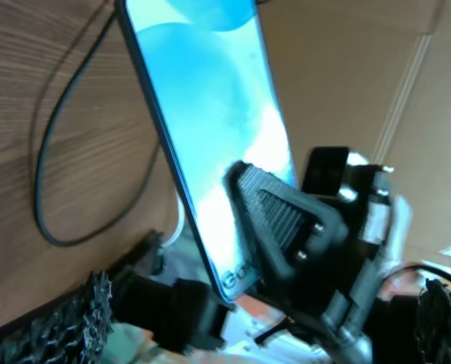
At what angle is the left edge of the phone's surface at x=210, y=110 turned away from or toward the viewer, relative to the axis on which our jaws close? 45 degrees toward the viewer
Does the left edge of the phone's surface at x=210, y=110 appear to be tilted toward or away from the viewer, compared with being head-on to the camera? toward the viewer
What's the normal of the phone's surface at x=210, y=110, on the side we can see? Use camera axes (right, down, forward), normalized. x=0.60, y=0.09, z=-0.79
